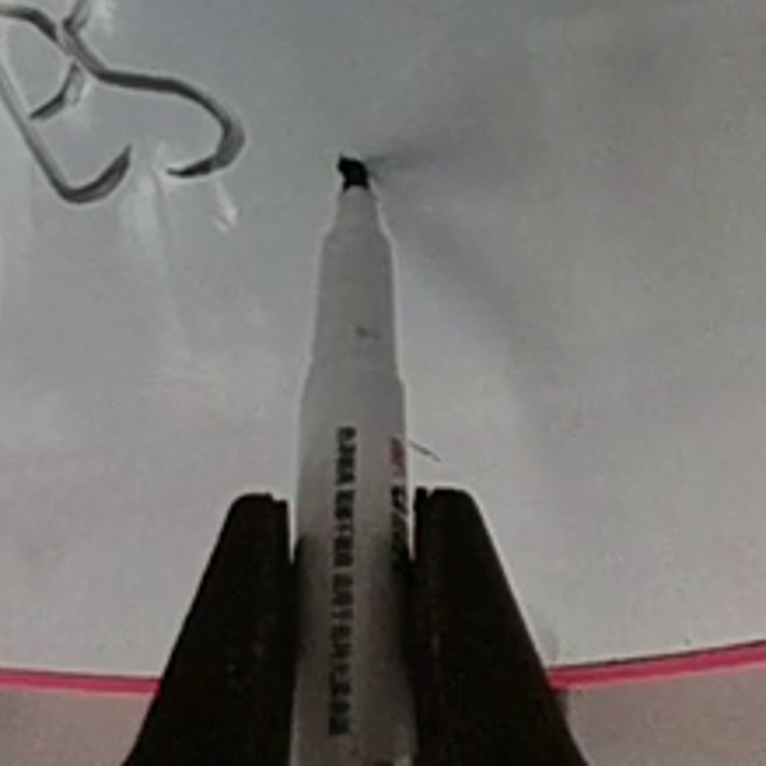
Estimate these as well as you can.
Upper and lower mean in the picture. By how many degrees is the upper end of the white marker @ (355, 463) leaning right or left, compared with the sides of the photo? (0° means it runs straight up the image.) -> right by 1 deg
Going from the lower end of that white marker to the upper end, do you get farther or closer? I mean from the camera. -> farther
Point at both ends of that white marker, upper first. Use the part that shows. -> (357, 162) and (352, 765)
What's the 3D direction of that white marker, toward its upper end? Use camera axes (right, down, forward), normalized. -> [-0.02, -0.56, 0.83]
